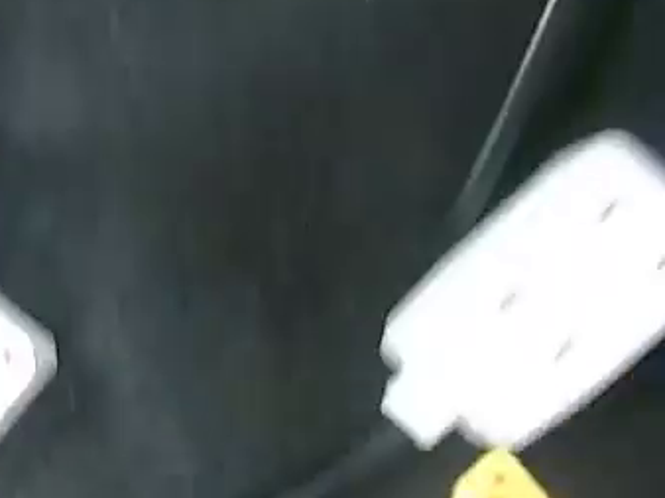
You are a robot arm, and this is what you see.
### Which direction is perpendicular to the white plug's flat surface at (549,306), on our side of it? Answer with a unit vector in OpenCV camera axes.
(-0.01, -0.18, -0.98)

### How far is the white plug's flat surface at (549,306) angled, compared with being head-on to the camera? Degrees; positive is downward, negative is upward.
-7

